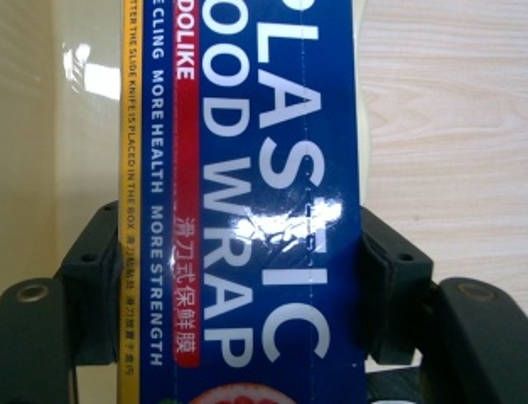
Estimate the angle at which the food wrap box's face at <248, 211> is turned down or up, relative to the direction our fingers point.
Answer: 25 degrees up.
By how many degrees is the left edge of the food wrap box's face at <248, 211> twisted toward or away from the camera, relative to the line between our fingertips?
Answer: 3 degrees toward the camera.
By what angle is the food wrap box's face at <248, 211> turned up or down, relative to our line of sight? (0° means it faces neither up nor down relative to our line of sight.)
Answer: 5 degrees up.
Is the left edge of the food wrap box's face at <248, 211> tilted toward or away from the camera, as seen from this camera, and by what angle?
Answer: 12 degrees toward the camera.
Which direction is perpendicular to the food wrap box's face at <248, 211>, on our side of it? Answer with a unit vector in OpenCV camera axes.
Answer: x=0.24, y=-0.11, z=-0.96
